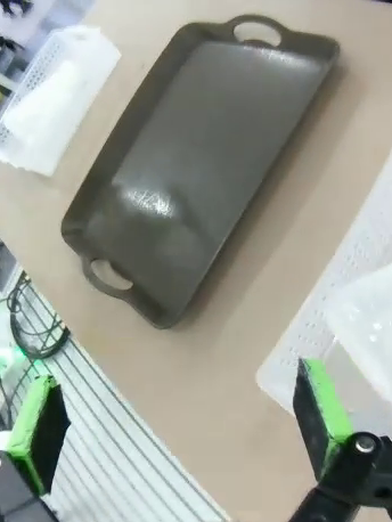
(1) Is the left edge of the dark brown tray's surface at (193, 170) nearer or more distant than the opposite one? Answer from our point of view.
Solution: More distant
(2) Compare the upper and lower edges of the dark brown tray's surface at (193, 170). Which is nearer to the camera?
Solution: The lower edge
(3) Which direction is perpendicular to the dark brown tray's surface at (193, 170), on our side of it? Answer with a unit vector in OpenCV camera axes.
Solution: (-0.56, -0.25, -0.79)
